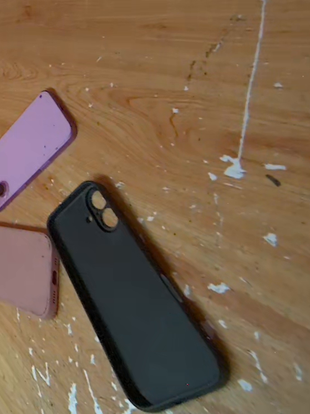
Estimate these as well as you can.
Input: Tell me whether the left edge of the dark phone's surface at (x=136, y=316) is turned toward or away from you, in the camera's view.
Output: away
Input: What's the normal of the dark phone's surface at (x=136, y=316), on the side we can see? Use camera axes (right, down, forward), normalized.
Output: (-0.58, -0.13, -0.81)
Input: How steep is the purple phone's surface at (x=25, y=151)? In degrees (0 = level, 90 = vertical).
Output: 1 degree
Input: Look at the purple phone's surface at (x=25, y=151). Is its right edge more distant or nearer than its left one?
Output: nearer
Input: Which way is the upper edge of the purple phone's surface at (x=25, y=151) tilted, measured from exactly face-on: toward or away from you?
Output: away
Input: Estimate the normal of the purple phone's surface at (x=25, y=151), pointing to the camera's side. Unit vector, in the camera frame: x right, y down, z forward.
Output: (-0.55, -0.15, -0.82)
